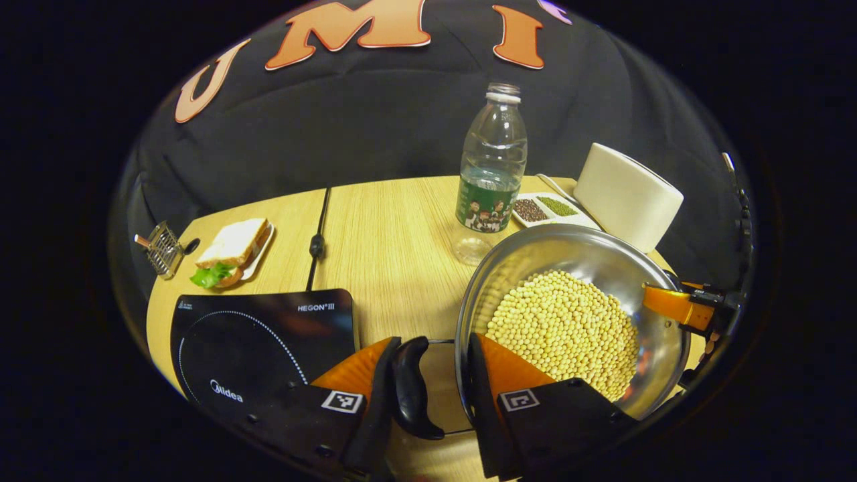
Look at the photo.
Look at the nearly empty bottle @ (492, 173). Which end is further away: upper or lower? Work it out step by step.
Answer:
Ends: upper (505, 83); lower (470, 264)
Axis, lower to upper (right, down, forward): [0.05, -0.78, -0.62]
Result: Lower.
